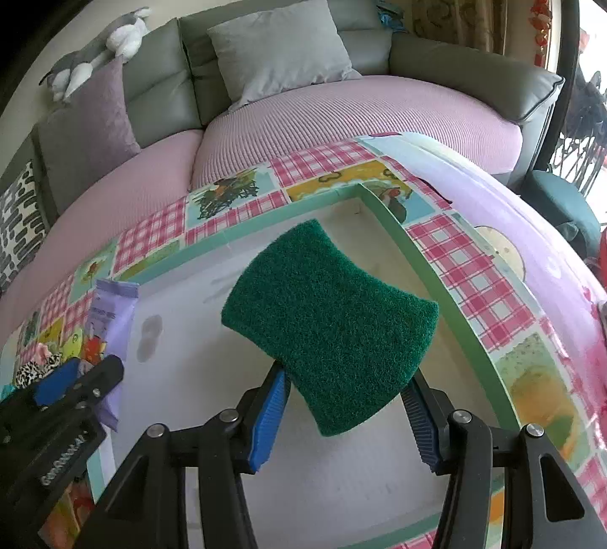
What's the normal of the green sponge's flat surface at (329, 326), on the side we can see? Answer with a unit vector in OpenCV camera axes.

(-0.33, -0.42, -0.85)

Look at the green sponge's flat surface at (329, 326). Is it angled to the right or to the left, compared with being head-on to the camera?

Left.

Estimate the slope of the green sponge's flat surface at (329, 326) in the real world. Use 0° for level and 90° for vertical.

12°.

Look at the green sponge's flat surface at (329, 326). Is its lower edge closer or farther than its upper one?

Closer.

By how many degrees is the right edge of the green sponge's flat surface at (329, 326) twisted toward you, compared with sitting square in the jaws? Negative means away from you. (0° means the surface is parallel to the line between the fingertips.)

12

